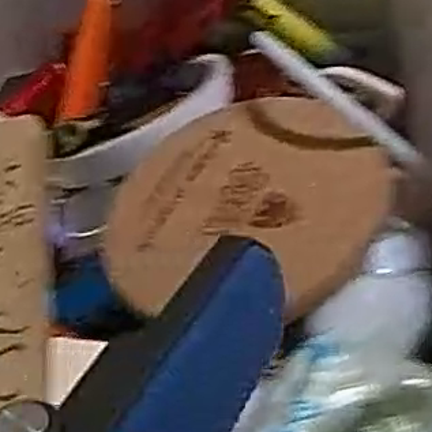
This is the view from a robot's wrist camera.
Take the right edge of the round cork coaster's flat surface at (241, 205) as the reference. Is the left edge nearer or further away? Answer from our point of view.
Further away
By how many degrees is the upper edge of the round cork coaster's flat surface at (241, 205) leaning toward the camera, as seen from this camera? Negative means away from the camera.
-44
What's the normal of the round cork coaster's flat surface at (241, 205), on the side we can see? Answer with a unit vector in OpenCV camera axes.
x=-0.36, y=-0.64, z=-0.68
